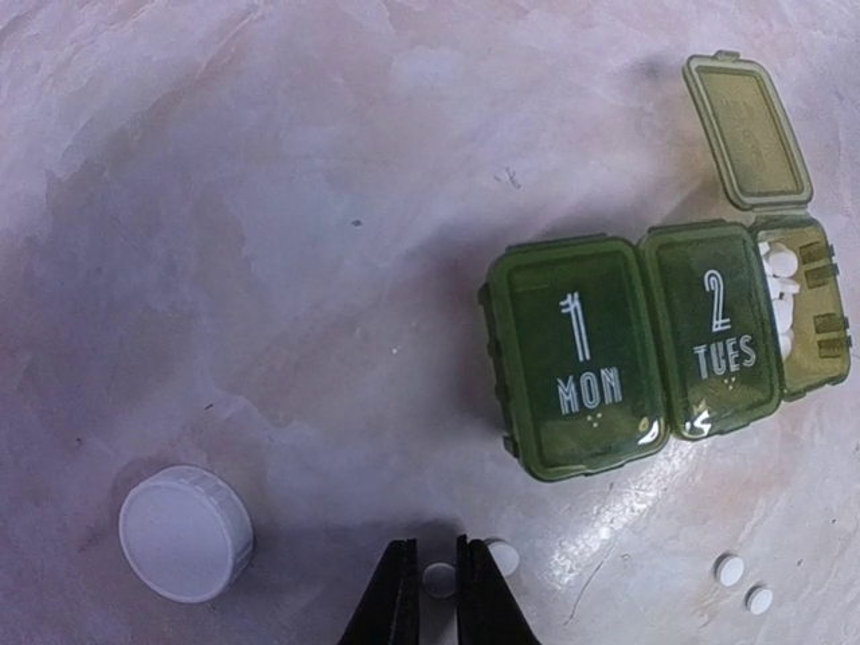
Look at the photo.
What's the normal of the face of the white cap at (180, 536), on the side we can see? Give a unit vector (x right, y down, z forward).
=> [0.06, -0.10, -0.99]
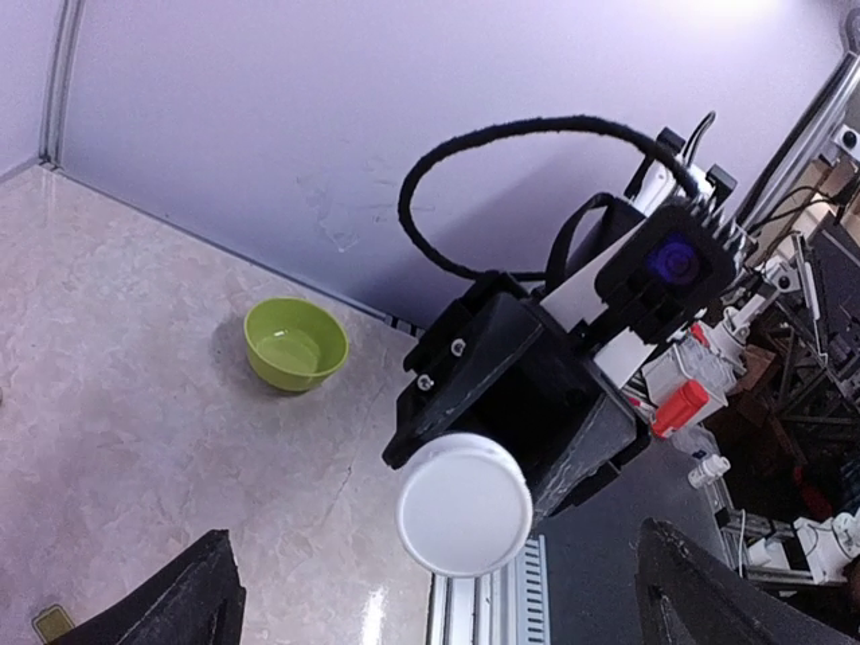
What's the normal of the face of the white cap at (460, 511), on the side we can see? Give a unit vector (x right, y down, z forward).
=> [-0.06, -0.16, -0.99]
